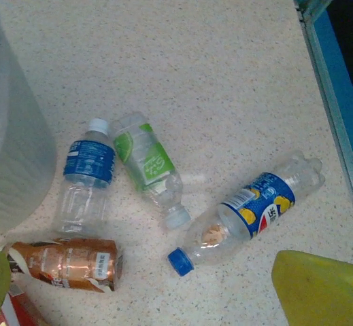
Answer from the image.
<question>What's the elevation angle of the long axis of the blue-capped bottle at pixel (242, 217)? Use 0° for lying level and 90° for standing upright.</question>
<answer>4 degrees</answer>
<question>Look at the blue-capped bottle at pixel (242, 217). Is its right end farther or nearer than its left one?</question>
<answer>farther</answer>
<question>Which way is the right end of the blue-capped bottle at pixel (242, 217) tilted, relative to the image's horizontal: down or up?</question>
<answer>up</answer>
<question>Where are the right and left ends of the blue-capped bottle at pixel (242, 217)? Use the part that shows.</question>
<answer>(320, 160) and (173, 266)</answer>
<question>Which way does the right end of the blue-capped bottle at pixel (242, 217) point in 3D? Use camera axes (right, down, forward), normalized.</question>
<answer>(0.81, -0.54, 0.25)</answer>
